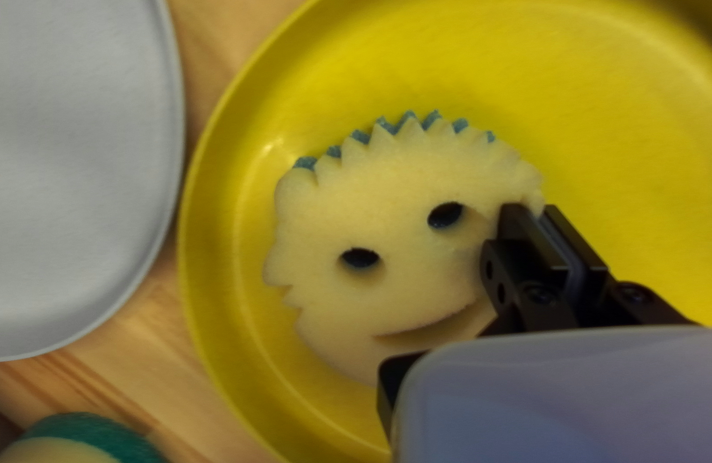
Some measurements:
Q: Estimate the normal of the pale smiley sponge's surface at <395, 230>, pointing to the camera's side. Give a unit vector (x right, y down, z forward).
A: (-0.02, 0.42, -0.91)
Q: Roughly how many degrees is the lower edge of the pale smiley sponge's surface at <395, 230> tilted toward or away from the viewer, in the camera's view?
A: Away by 25°.
